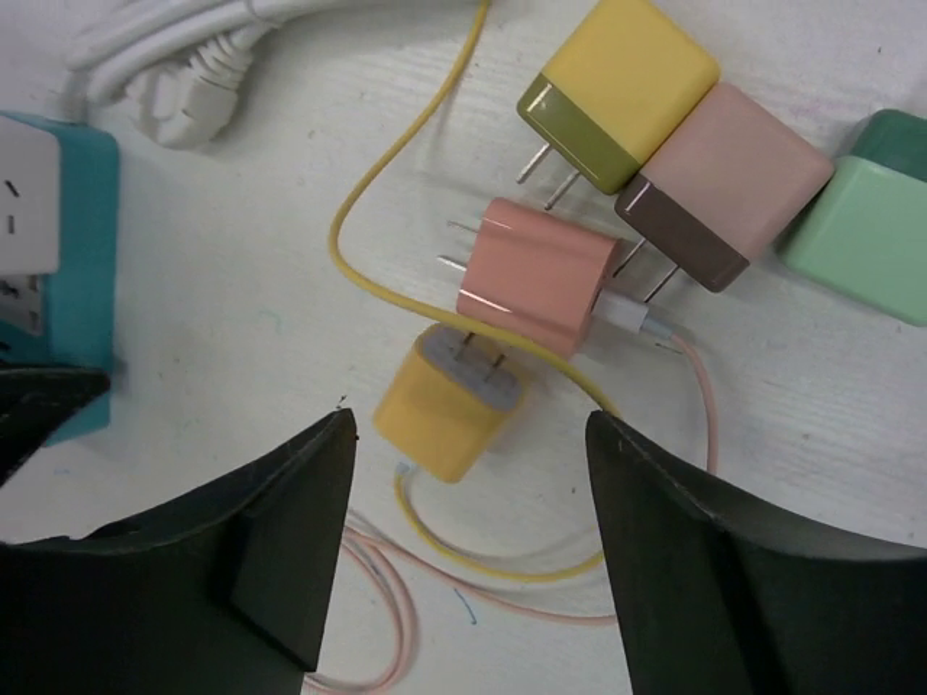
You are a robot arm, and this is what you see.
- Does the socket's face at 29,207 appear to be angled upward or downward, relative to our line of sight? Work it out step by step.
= Normal (right, down, forward): [0.91, 0.29, -0.30]
Result: downward
